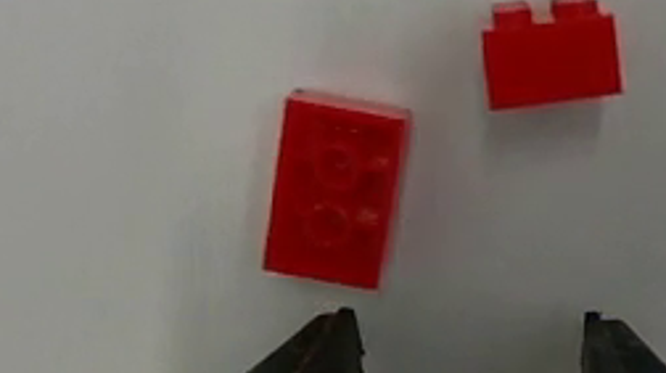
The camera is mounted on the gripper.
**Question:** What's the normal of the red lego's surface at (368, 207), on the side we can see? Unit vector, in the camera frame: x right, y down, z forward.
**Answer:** [-0.17, 0.18, -0.97]

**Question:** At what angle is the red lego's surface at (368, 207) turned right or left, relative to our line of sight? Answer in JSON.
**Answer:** {"direction": "left", "degrees": 8}

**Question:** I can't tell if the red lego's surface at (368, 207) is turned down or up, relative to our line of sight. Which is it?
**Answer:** down

